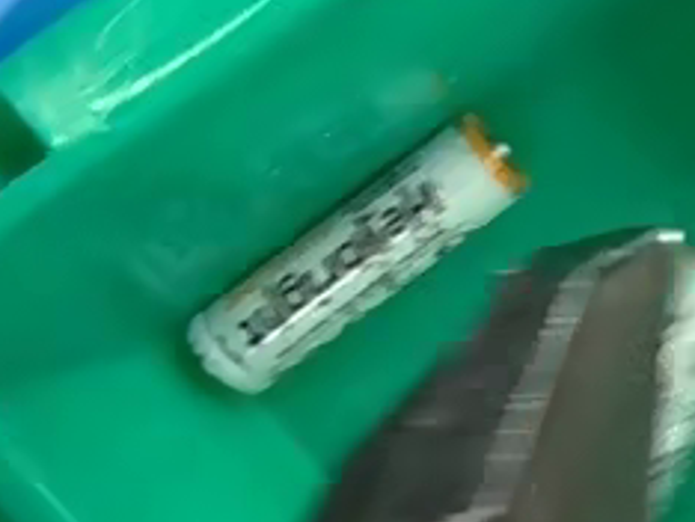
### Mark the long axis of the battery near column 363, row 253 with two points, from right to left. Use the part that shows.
column 505, row 149 and column 208, row 368

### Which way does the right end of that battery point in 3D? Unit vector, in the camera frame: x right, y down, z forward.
(0.74, -0.60, -0.30)

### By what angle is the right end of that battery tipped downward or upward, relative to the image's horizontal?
36 degrees up

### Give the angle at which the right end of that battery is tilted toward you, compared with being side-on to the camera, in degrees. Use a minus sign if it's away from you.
17

